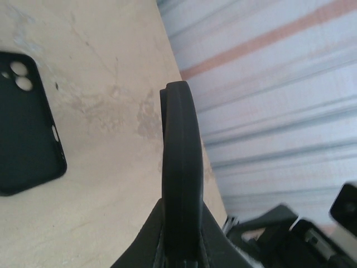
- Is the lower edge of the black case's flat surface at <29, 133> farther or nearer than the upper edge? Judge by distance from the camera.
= nearer
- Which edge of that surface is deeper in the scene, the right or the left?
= the right edge
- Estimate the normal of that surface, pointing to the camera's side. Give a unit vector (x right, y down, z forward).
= [0.83, -0.23, -0.51]
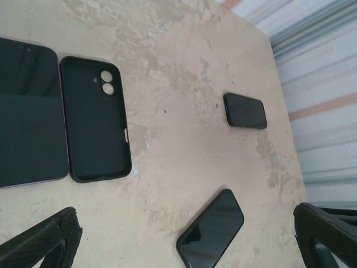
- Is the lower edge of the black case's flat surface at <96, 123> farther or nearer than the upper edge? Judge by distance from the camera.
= nearer
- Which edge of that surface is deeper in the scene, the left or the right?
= the right edge
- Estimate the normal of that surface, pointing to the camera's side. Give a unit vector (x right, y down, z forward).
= [0.66, -0.25, -0.71]
